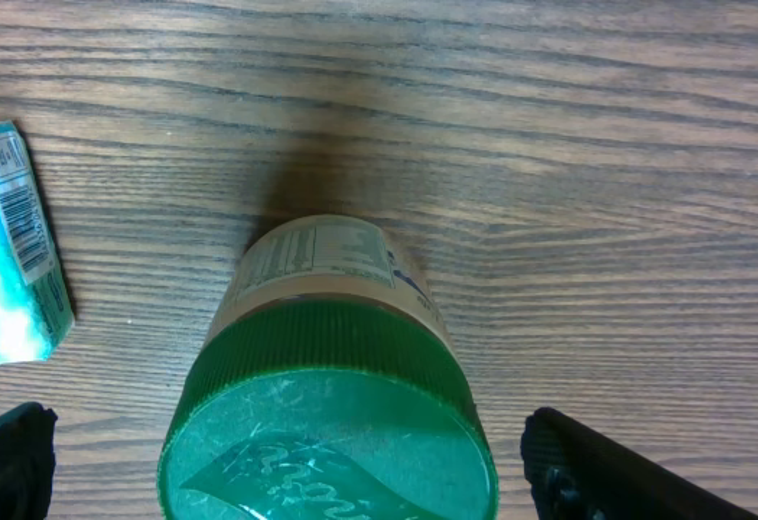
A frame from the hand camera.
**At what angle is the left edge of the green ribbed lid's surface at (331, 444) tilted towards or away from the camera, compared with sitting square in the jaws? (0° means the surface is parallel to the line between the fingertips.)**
4° away

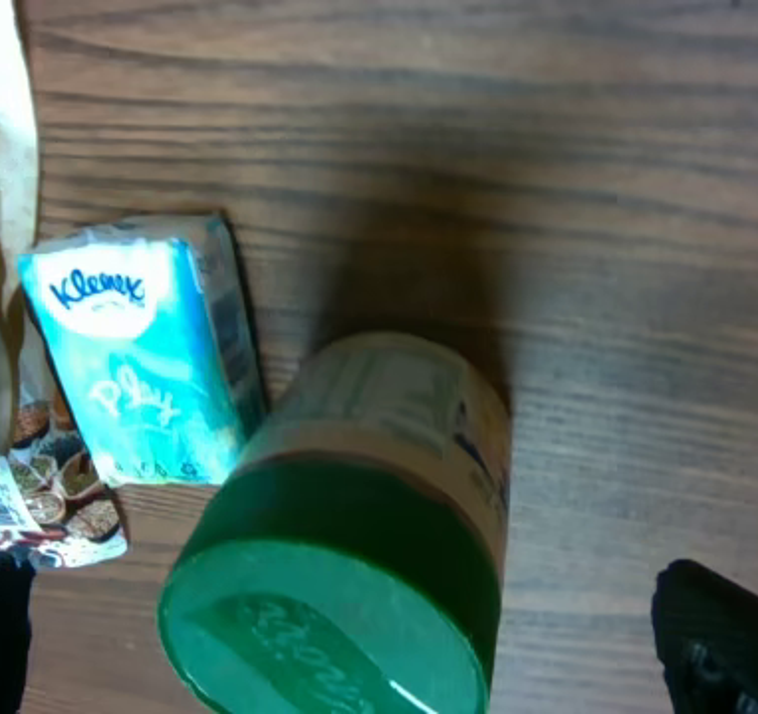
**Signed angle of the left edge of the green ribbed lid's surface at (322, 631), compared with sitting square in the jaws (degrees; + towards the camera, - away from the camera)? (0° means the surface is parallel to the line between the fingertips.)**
-13

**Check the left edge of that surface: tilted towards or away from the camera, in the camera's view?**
away

